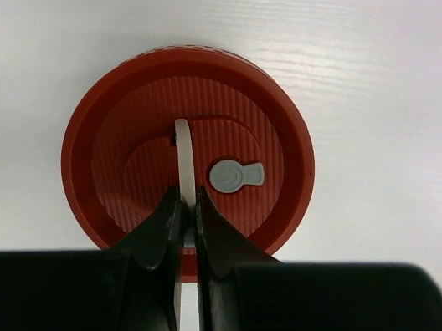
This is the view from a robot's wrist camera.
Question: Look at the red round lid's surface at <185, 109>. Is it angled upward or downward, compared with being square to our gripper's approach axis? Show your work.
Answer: Normal (right, down, forward): (0.03, 0.26, -0.97)
Fingers: (-0.06, -0.79, 0.61)
Result: up

